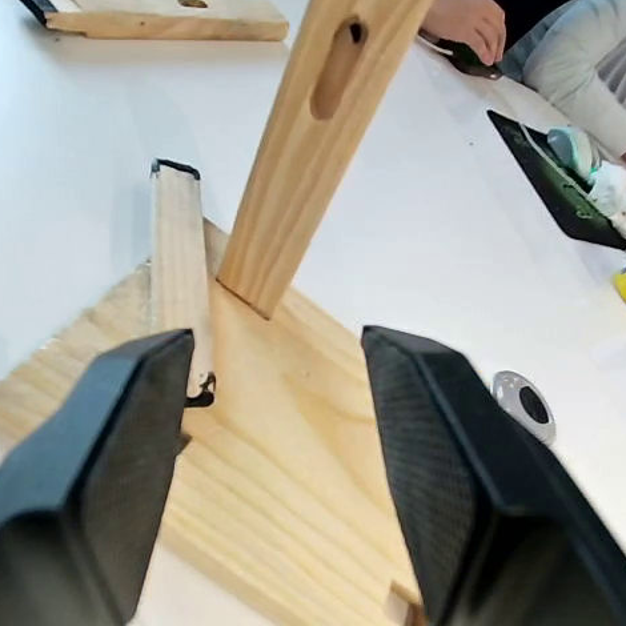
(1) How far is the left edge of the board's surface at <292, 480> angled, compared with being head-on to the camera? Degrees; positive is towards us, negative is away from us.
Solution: 29
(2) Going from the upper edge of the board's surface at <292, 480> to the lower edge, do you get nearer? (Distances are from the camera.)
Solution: Yes.
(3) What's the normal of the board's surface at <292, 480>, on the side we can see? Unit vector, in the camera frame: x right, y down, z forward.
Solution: x=0.51, y=-0.48, z=-0.71
